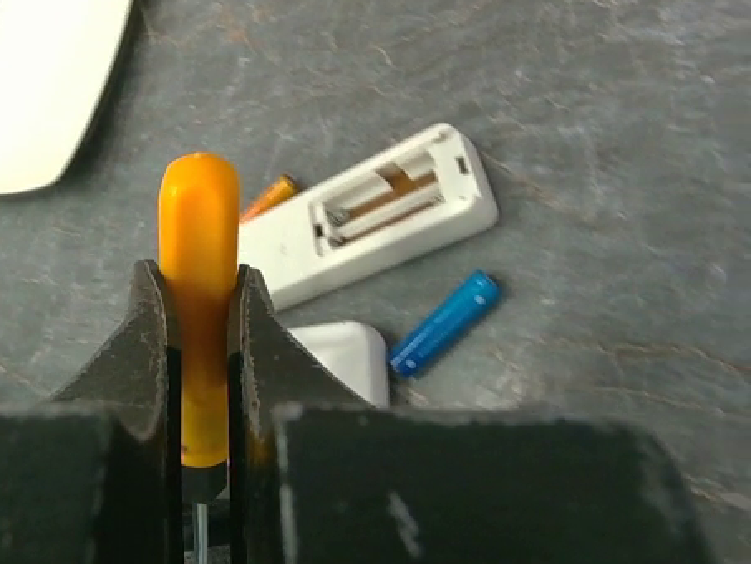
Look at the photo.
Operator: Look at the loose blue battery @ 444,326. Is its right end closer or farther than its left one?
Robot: closer
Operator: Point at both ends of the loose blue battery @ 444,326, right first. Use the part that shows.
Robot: 494,279 and 394,373
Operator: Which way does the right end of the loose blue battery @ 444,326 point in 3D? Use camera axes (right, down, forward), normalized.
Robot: (0.69, -0.70, -0.19)
